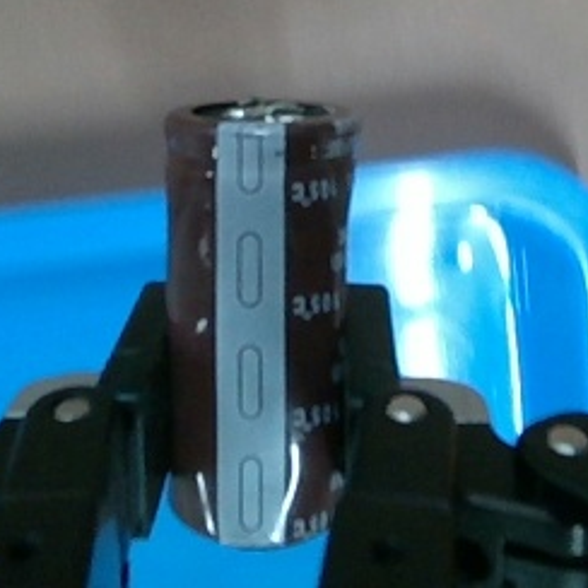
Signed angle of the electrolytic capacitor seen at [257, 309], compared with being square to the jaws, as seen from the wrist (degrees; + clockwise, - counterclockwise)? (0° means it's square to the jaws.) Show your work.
Ends: upper [253, 99]; lower [262, 547]
Axis, lower to upper (right, down, forward): [-0.02, -0.95, -0.32]
Fingers: [0.03, -0.36, 0.93]
Result: 0

